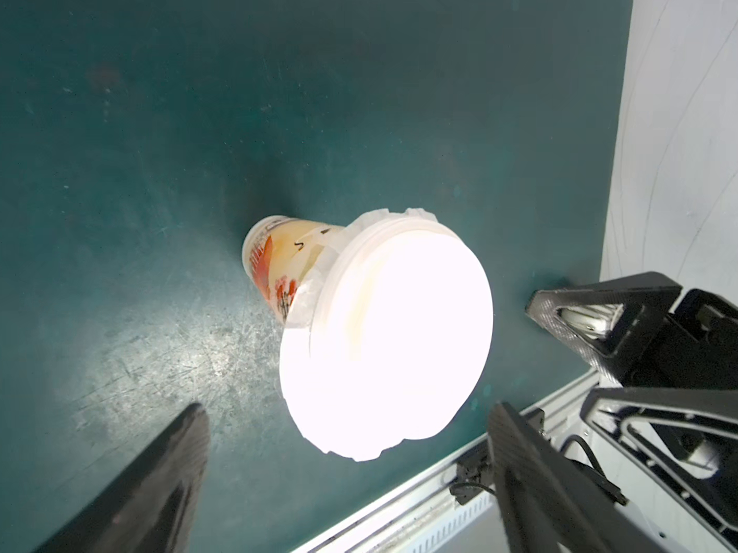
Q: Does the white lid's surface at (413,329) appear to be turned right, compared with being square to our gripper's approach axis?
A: Yes
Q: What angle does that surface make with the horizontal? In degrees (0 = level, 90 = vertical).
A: 3 deg
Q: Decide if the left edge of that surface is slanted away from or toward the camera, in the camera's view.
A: Toward
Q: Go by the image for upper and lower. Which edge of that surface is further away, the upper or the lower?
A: Lower
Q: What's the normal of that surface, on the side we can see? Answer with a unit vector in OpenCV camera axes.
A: (0.51, 0.25, -0.83)
